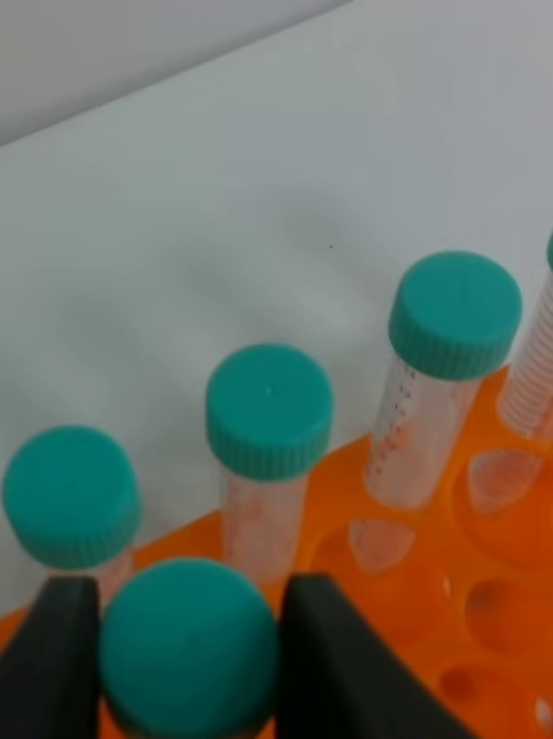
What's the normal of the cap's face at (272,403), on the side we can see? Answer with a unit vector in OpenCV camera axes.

[-0.04, -0.64, -0.77]

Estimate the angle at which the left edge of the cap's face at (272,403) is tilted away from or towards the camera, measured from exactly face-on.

3 deg away from the camera

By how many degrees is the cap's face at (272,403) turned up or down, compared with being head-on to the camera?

38 deg up

